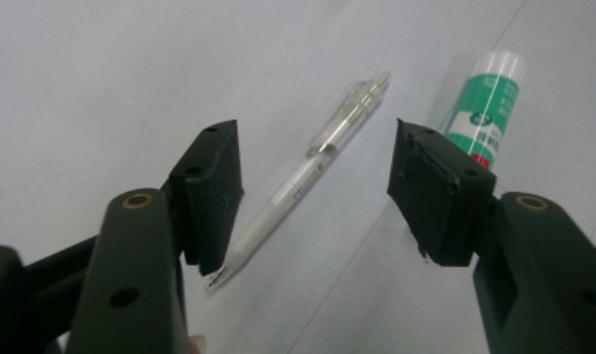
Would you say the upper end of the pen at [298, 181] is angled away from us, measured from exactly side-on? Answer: yes
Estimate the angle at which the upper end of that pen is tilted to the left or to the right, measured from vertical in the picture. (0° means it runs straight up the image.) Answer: 38 deg to the right
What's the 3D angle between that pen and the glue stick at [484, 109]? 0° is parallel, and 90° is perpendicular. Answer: 14 deg
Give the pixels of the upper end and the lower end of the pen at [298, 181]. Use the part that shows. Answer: [386, 71] and [210, 292]
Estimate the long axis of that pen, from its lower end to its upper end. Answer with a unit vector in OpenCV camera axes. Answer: x=0.62, y=-0.77, z=0.16
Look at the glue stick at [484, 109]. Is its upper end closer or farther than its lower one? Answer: farther
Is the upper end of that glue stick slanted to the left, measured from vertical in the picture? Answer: no
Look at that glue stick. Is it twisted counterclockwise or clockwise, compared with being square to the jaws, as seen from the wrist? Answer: clockwise
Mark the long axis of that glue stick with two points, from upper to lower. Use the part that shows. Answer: [505, 51] and [466, 162]
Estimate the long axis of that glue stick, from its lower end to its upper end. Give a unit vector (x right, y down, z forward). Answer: x=0.41, y=-0.89, z=0.19
